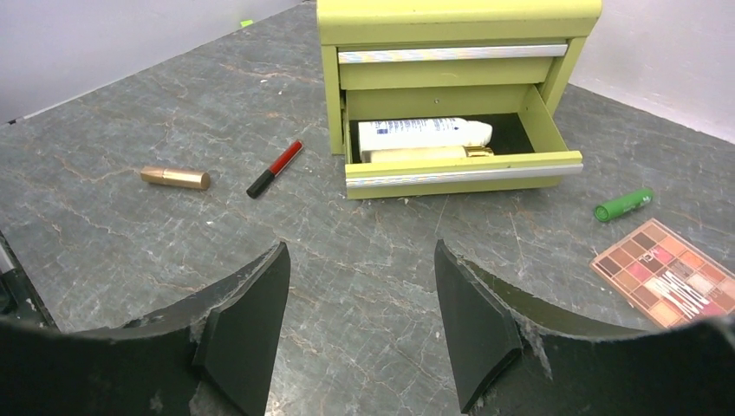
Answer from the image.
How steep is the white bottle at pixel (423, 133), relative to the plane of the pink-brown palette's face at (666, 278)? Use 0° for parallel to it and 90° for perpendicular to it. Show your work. Ends: right (491, 131); left (358, 135)
Axis, left to right (right, down, forward): (1.00, -0.04, 0.07)
Other normal: (-0.01, -0.64, -0.77)
Result: 2°
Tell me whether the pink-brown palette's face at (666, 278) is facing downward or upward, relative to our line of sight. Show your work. Normal (right, down, forward): (-0.01, -0.64, -0.77)
Result: upward
